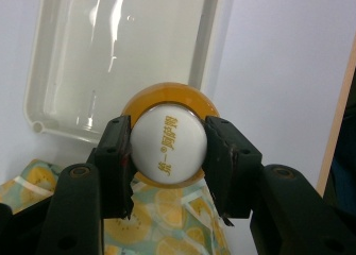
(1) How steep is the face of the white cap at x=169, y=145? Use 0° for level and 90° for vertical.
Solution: 2 deg.
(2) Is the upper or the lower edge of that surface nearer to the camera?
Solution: The upper edge.
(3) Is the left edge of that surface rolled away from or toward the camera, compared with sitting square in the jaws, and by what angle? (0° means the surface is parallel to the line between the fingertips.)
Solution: 7 deg away from the camera.
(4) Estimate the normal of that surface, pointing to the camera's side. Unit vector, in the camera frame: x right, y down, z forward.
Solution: x=0.01, y=0.09, z=-1.00
